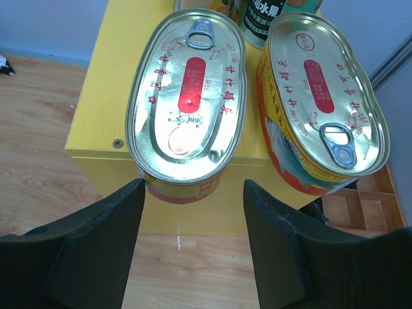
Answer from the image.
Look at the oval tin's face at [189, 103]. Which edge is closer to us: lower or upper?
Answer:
The lower edge.
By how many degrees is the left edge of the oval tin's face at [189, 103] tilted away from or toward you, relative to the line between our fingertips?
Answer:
4° toward me.
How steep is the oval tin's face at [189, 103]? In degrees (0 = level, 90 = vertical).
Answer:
1°.
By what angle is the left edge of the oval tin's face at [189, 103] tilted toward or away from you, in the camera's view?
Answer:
2° toward me.
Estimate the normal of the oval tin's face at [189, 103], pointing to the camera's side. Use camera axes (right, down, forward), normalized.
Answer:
[0.09, -0.45, -0.89]
